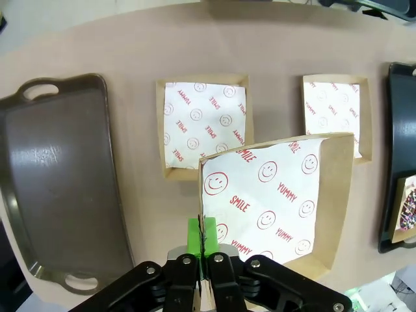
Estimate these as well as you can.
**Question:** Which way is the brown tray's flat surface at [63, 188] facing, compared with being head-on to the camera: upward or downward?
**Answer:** Down

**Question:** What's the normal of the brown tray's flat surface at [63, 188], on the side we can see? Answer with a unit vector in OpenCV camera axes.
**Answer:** (0.00, 0.17, -0.99)

